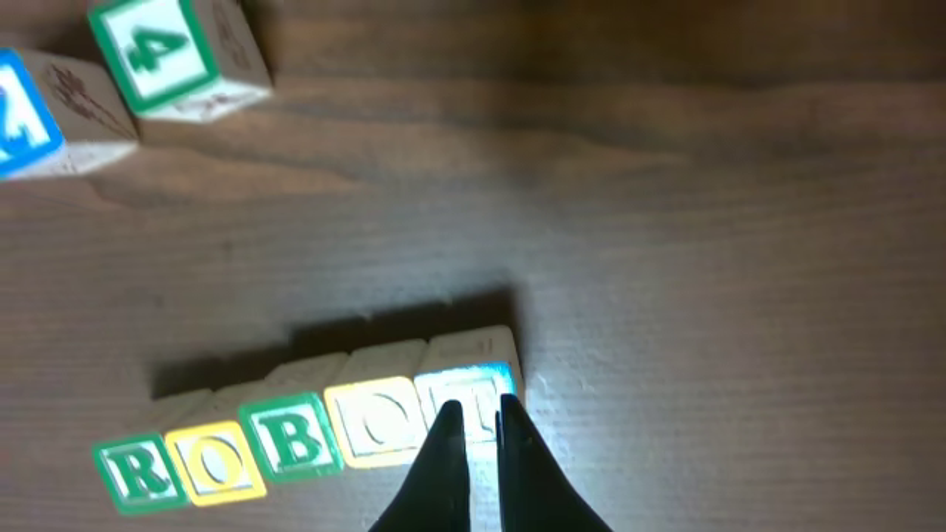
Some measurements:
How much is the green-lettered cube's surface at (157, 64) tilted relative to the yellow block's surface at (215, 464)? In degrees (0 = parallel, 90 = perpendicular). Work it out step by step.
Normal (right, down, forward): (-0.08, 0.25, -0.96)
Other normal: (-0.09, 0.22, -0.97)
Result: 2°
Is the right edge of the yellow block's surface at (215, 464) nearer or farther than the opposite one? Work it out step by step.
Normal (right, down, forward): (-0.09, 0.22, -0.97)
Result: nearer
